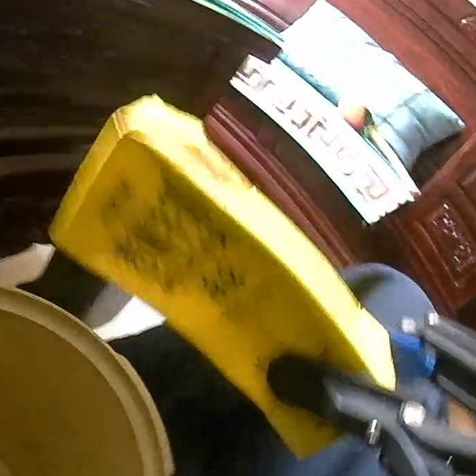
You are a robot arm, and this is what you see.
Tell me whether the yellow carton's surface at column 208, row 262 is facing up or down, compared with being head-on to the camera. Down.
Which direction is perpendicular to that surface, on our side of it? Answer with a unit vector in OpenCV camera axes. [-0.06, 0.34, -0.94]
